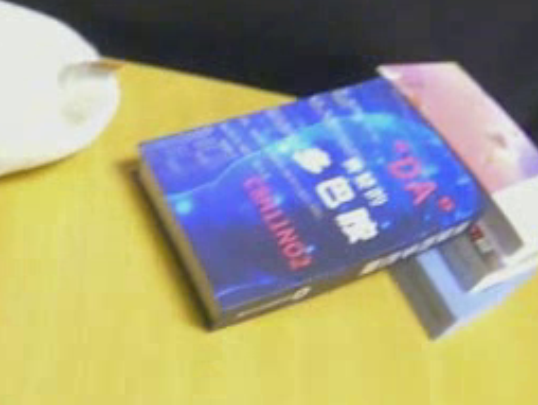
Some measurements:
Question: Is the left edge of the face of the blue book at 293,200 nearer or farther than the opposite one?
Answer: nearer

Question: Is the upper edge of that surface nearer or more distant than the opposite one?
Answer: more distant

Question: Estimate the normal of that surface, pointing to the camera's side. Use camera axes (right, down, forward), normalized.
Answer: [0.20, -0.61, -0.77]

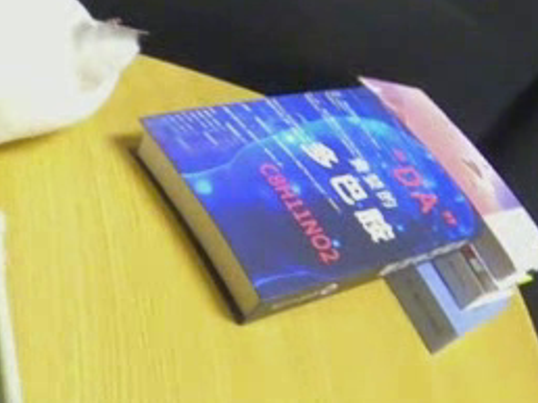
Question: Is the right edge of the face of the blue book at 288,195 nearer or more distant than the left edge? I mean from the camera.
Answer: more distant

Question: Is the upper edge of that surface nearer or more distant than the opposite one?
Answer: more distant

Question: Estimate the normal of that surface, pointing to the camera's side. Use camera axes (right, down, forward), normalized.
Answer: [0.37, -0.61, -0.70]

